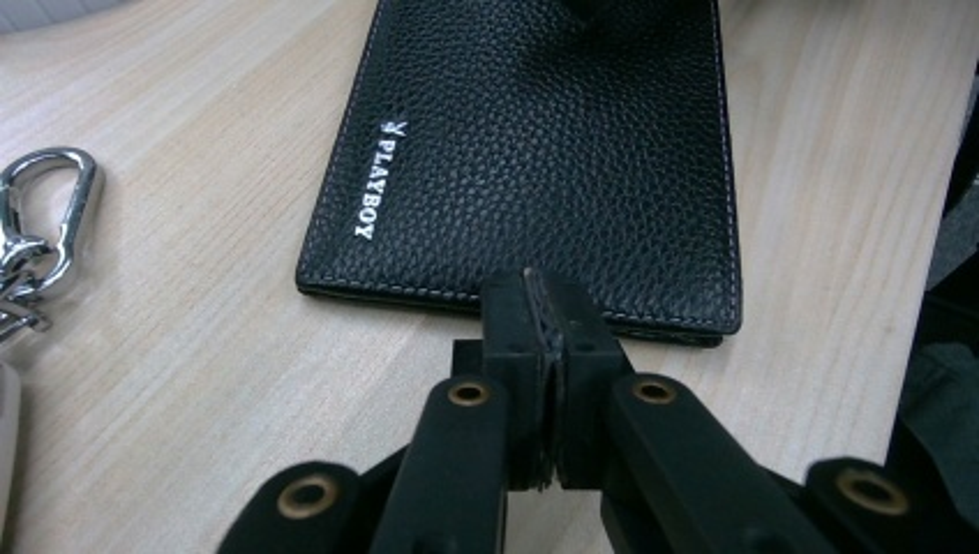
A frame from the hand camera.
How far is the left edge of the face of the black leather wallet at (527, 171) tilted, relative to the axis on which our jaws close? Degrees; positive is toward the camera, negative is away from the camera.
1
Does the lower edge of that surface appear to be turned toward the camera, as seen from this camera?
yes
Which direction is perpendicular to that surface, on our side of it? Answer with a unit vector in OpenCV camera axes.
x=0.02, y=-0.43, z=-0.90
